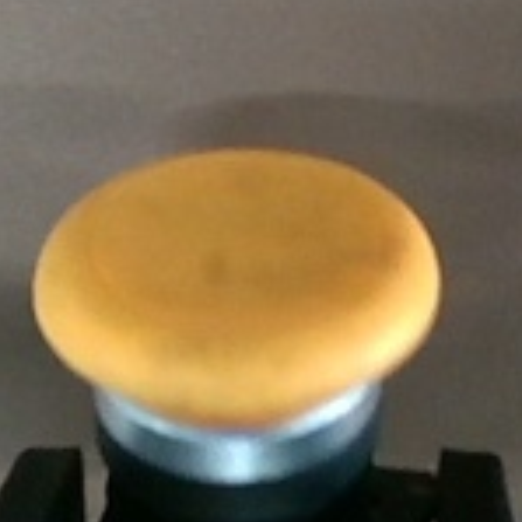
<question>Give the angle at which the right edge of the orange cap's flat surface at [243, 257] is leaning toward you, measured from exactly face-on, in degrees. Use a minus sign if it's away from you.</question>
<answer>5</answer>
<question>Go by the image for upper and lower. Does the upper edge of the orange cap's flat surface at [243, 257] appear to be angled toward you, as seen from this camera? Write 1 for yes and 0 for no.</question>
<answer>0</answer>
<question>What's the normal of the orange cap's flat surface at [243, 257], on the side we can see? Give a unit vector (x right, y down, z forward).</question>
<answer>(-0.05, -0.77, -0.64)</answer>
